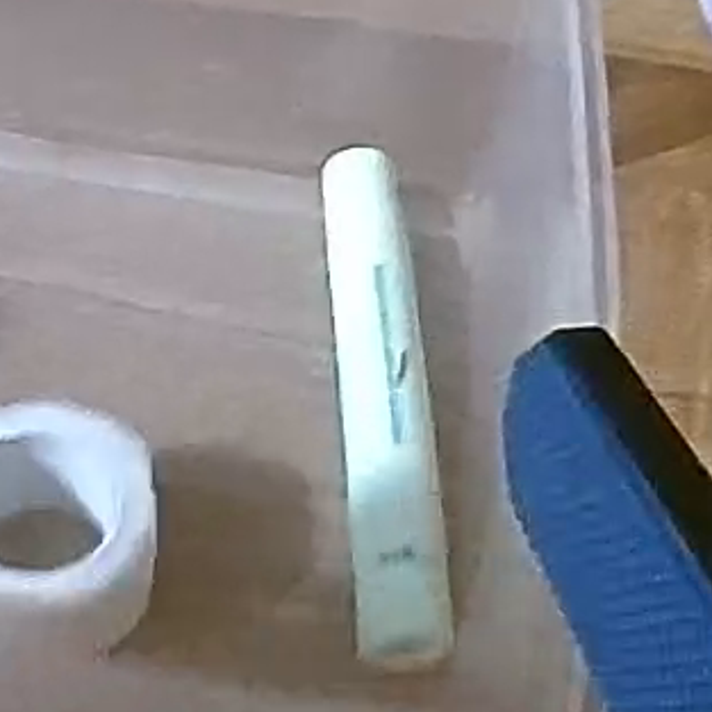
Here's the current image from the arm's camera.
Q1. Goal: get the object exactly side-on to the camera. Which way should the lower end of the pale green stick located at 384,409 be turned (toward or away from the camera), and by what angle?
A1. turn it away from the camera by 35°

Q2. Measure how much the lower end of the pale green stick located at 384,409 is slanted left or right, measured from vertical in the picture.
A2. right by 6°

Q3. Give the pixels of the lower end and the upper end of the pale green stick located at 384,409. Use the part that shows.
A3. 408,672 and 352,146

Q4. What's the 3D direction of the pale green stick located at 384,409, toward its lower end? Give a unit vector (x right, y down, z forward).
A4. x=0.09, y=0.81, z=-0.58

